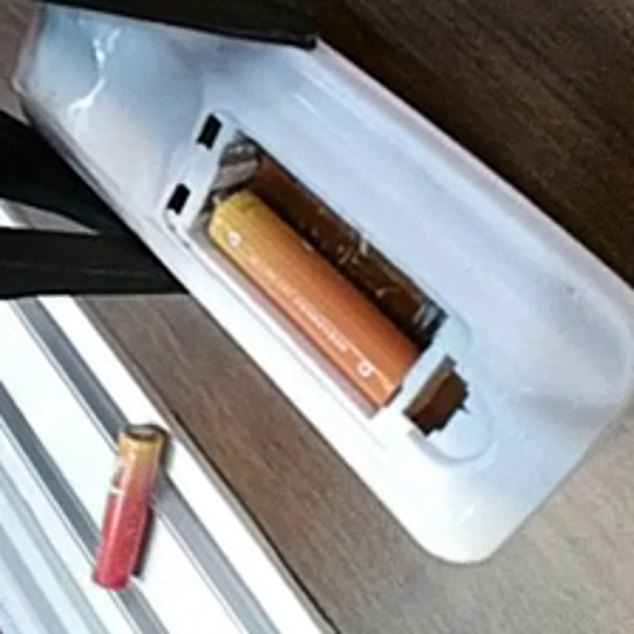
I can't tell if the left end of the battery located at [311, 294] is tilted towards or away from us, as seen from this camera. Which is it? away from us
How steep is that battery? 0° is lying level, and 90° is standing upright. 1 deg
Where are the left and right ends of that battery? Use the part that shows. [218, 205] and [402, 385]
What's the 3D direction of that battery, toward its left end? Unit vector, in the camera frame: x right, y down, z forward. (-0.69, -0.66, 0.31)
